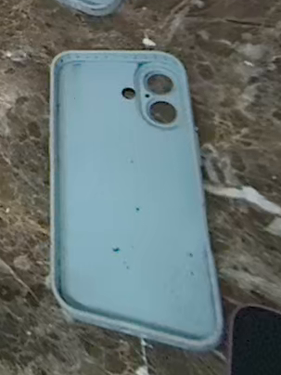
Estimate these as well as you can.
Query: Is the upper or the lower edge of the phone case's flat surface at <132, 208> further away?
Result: upper
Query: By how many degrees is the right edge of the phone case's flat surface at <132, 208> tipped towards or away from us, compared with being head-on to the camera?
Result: 8 deg towards
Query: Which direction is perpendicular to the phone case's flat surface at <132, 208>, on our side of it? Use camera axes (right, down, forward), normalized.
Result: (-0.12, -0.41, -0.90)
